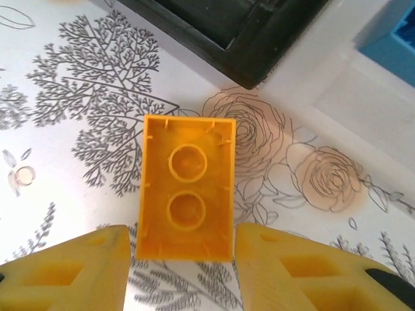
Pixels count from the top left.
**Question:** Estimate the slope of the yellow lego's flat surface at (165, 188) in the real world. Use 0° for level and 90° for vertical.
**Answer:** 2 degrees.

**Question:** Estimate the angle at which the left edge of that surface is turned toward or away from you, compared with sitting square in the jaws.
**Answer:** 2 degrees toward me.

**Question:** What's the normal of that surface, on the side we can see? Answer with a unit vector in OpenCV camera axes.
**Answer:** [0.13, -0.07, -0.99]

